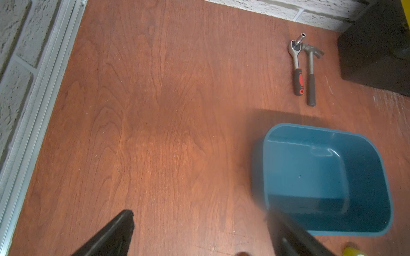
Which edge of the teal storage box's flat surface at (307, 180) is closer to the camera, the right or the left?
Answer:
left
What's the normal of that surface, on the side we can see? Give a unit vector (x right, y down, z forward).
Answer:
[0.15, -0.25, -0.96]
